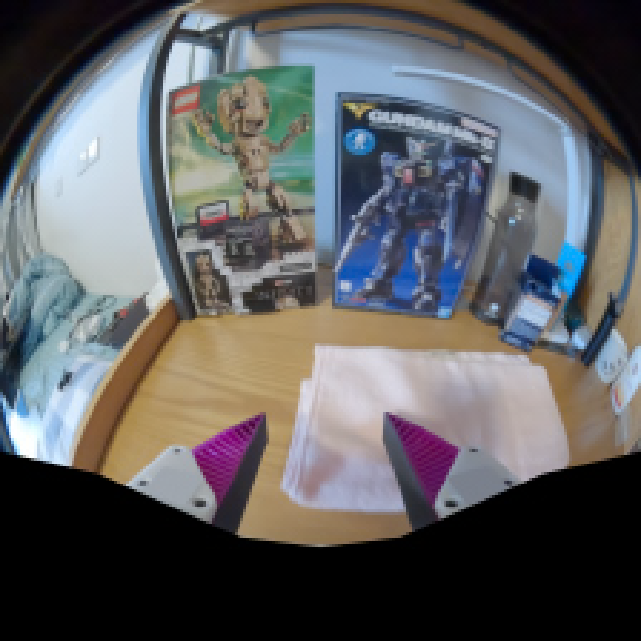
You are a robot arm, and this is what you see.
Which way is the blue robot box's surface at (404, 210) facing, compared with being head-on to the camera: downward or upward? Down
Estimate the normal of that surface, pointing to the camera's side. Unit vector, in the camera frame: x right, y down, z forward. (-0.15, 0.69, -0.71)
